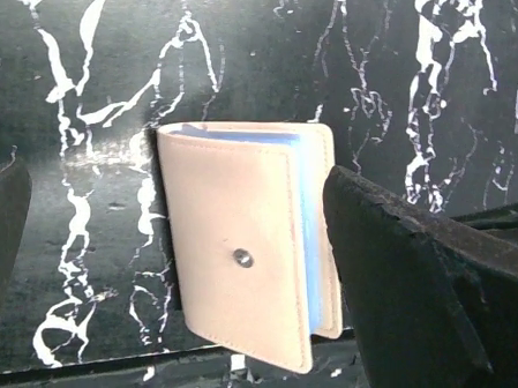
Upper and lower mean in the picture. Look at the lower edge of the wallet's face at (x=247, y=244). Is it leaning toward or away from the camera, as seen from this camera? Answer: Away
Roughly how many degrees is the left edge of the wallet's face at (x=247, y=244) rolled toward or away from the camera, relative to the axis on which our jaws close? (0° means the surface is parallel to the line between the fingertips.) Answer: 42 degrees away
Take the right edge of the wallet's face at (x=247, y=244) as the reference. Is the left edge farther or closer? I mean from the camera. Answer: Farther
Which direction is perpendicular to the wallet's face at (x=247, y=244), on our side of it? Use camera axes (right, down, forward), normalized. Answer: (-0.56, 0.36, -0.75)
